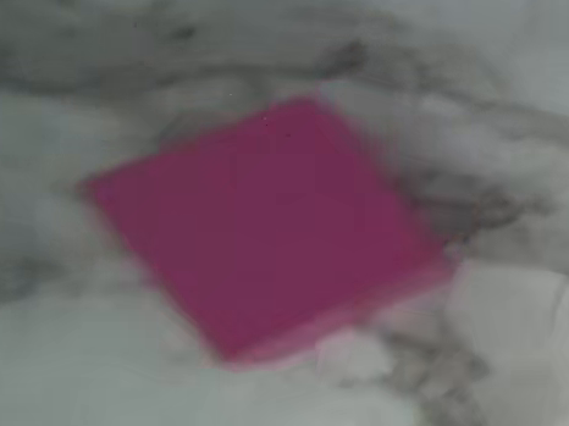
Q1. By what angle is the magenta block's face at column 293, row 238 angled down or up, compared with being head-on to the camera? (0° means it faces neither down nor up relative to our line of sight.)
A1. Up by 5 degrees.

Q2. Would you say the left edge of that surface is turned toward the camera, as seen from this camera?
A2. Nope.

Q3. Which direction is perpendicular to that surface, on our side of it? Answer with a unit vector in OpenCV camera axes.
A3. x=-0.36, y=-0.10, z=-0.93

